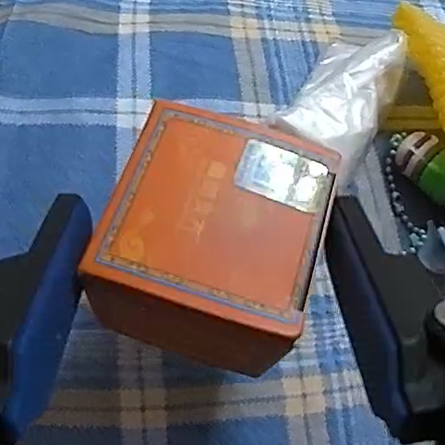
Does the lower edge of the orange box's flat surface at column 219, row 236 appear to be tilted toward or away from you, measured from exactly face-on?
Toward me
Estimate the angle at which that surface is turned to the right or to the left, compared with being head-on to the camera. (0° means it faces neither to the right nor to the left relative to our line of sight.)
5° to the right
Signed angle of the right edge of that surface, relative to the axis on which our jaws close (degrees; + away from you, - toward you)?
3
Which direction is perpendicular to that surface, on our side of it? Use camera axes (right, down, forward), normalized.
[0.09, -0.39, -0.92]
